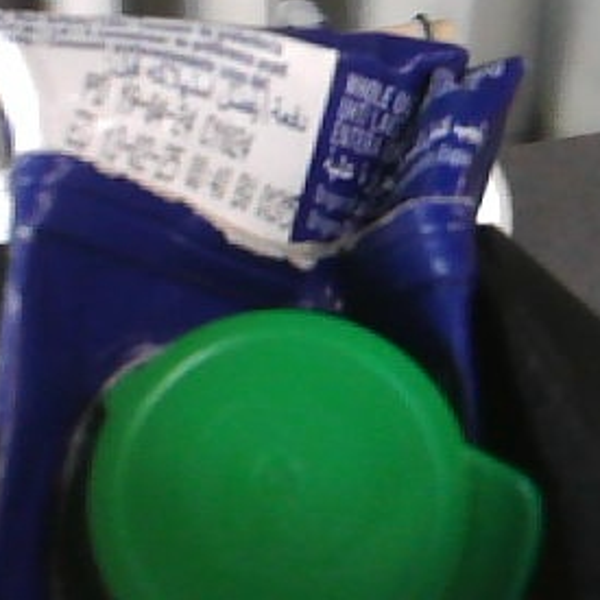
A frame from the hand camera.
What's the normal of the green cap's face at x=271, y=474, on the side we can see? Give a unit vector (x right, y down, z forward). [0.07, -0.12, -0.99]
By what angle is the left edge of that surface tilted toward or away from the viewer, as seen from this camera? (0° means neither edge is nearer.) Toward by 2°.
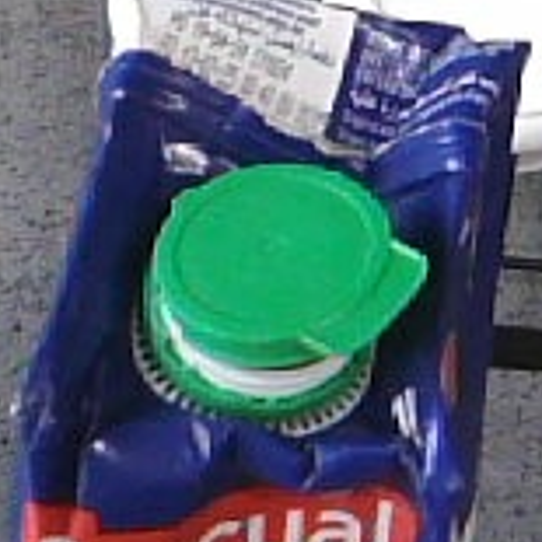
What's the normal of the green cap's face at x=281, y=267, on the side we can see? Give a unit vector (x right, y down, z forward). [-0.09, -0.62, -0.78]
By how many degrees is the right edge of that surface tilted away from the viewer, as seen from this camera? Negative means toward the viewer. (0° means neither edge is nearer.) -6
